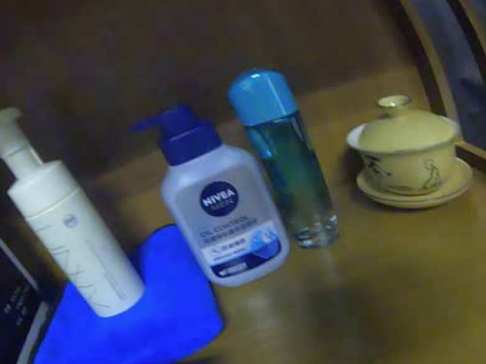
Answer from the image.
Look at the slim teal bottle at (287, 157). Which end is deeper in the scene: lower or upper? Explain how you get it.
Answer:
Ends: lower (317, 246); upper (247, 70)
Axis, upper to lower (right, down, forward): x=0.33, y=0.86, z=0.39
Result: Lower
